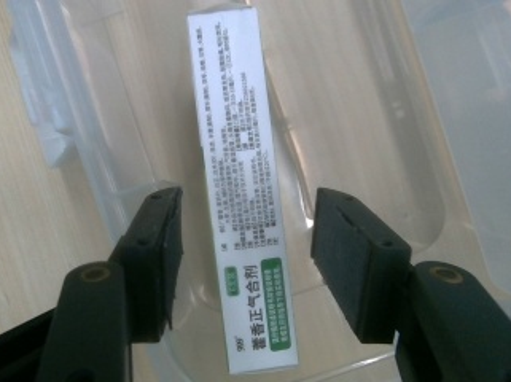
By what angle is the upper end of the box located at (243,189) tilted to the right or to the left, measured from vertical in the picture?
6 deg to the left.

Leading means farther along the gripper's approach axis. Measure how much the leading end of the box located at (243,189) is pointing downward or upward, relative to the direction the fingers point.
74 deg upward.

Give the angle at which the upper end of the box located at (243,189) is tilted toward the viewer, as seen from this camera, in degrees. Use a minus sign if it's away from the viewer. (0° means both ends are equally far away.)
2

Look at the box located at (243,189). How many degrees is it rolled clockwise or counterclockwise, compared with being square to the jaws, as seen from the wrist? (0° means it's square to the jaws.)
7 deg counterclockwise.

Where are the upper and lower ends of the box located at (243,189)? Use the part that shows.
(222,8) and (263,370)

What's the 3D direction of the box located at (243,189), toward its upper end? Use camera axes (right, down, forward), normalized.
x=-0.11, y=-0.99, z=-0.04

